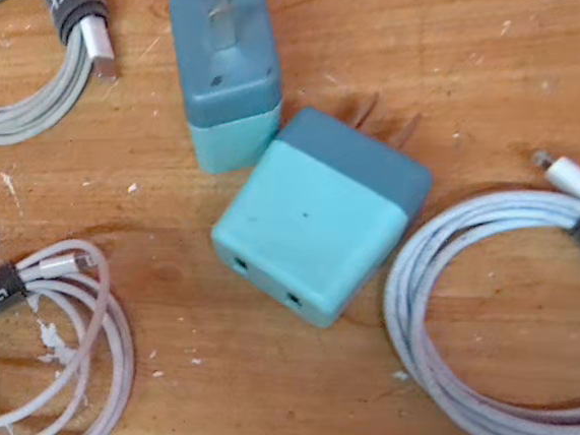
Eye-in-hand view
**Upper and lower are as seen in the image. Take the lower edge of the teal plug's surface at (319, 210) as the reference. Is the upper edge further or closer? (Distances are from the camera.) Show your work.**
Normal (right, down, forward): [0.00, -0.34, -0.94]
Result: further

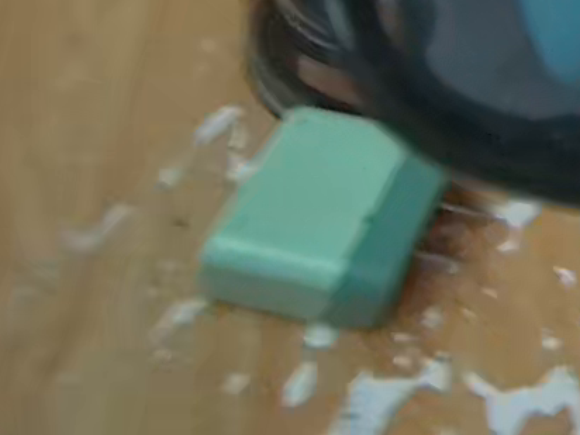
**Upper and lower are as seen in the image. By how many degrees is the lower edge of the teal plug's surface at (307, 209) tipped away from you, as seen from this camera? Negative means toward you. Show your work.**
Normal (right, down, forward): [0.01, -0.40, -0.92]
Result: -24

